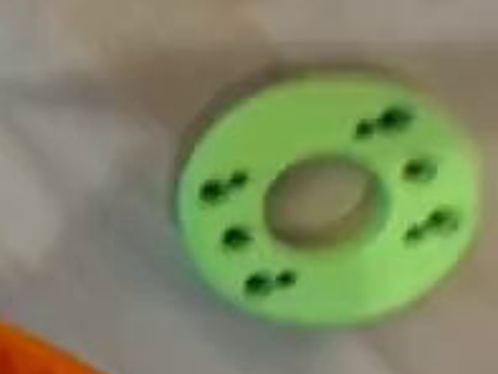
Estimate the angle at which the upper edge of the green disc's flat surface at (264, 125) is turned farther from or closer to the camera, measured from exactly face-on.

1° closer

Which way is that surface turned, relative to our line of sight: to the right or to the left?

Right

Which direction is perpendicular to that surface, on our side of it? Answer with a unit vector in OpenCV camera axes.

[0.13, 0.08, -0.99]

